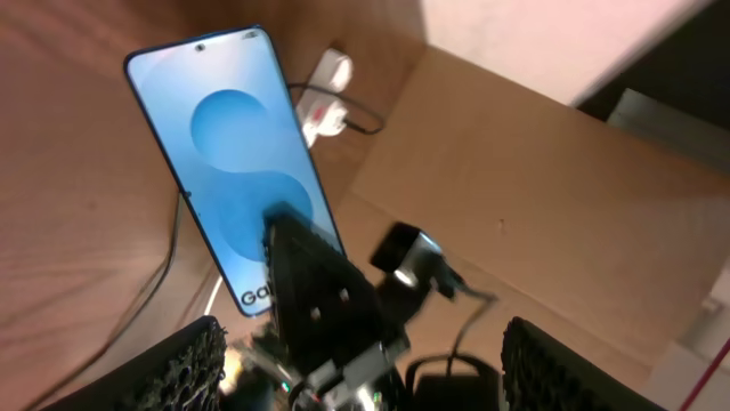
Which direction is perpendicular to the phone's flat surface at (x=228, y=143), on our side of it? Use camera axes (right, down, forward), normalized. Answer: [0.41, 0.19, -0.89]
